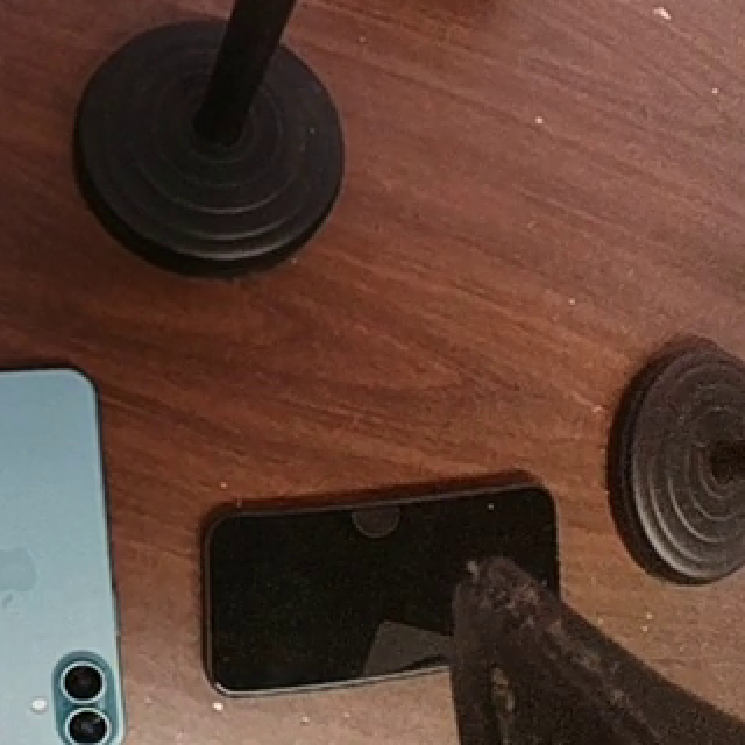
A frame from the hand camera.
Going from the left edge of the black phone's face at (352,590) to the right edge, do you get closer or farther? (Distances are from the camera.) farther
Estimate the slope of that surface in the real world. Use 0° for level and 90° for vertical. 1 degree
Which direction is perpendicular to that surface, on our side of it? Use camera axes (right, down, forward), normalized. x=0.35, y=-0.15, z=-0.92
